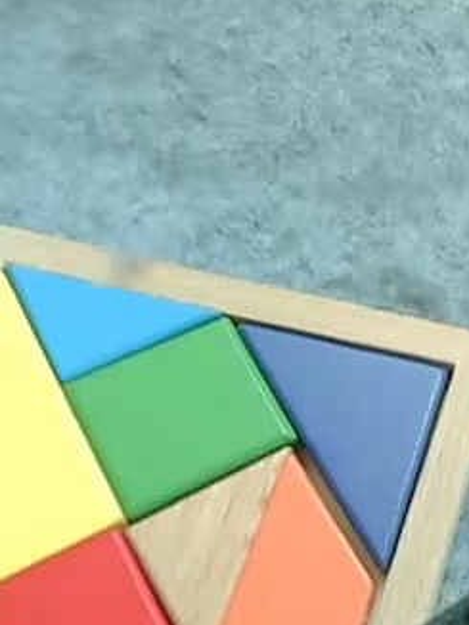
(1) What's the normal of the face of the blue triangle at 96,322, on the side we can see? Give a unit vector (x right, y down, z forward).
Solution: x=-0.21, y=-0.55, z=-0.81
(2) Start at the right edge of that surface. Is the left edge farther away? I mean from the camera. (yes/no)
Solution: yes
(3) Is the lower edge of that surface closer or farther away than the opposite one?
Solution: closer
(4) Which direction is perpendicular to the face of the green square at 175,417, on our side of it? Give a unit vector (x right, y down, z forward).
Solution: x=-0.22, y=-0.52, z=-0.82
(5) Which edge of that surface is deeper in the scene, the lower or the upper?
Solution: upper
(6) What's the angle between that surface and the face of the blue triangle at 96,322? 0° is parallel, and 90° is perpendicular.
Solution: 2°
